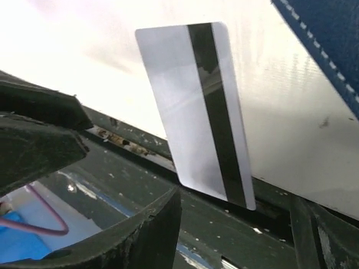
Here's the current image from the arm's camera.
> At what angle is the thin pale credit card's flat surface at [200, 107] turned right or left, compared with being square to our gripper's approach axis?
37° left.
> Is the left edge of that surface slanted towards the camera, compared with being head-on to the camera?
Nope.
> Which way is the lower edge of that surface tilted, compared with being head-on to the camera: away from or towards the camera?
Away from the camera.
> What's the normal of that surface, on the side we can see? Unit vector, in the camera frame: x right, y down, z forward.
(-0.72, 0.43, -0.55)
